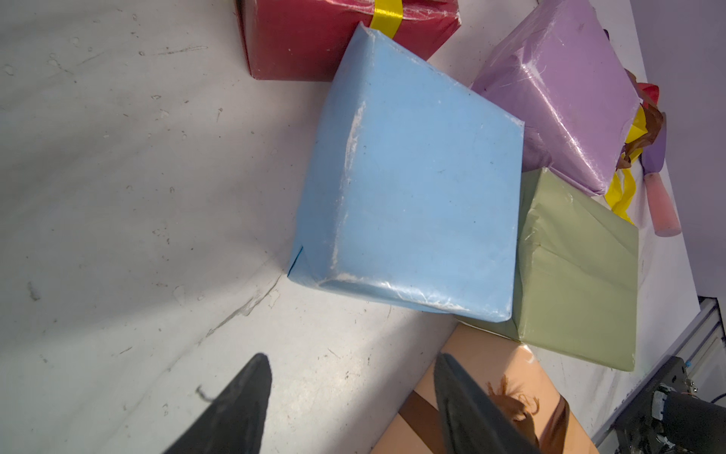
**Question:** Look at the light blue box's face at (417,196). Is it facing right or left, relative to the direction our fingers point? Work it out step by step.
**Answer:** Normal (right, down, forward): x=0.39, y=-0.05, z=-0.92
Fingers: x=-0.02, y=-0.46, z=0.89
Result: Right.

